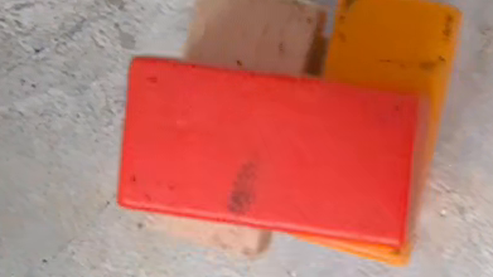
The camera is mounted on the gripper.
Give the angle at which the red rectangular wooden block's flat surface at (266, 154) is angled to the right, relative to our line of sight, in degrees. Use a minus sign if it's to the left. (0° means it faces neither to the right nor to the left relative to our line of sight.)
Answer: -15
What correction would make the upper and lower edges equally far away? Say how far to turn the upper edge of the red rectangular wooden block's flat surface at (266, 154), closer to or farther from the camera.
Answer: Turn it 4 degrees farther from the camera
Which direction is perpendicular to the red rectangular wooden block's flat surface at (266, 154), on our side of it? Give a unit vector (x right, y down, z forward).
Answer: (-0.28, 0.06, -0.96)
